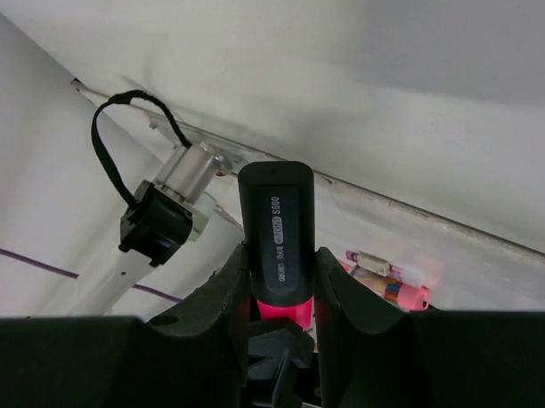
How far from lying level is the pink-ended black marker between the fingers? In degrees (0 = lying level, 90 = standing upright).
31°
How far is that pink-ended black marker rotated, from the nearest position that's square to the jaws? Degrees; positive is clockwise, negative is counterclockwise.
-1
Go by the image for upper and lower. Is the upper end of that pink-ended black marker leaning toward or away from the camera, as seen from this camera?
toward
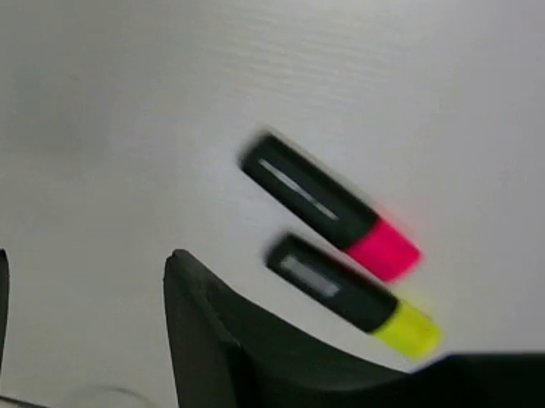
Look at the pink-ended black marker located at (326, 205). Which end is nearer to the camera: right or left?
left
